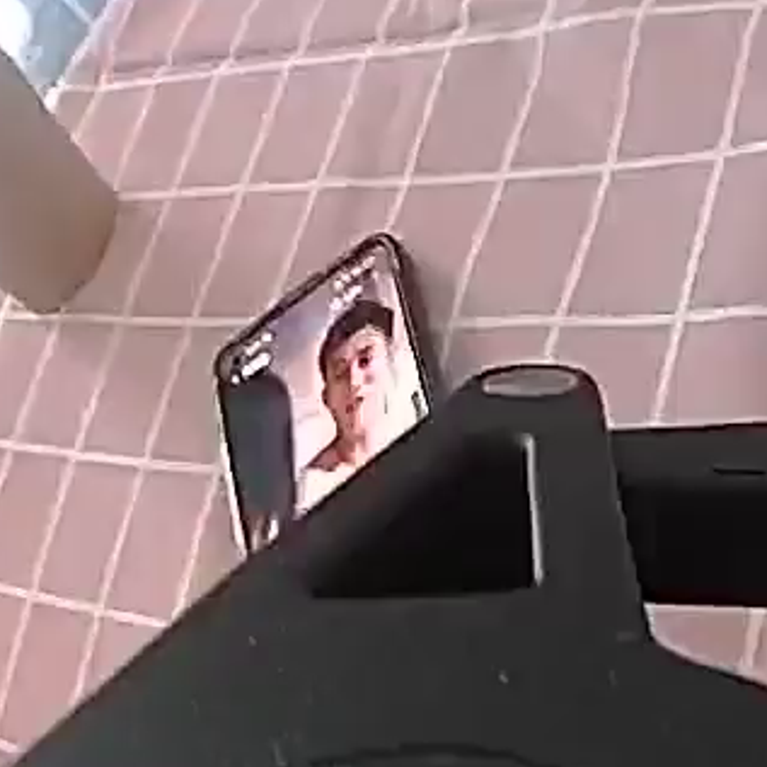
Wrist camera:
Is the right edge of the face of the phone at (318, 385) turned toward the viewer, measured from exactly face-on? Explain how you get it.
Normal (right, down, forward): (-0.62, -0.49, -0.61)
Result: yes

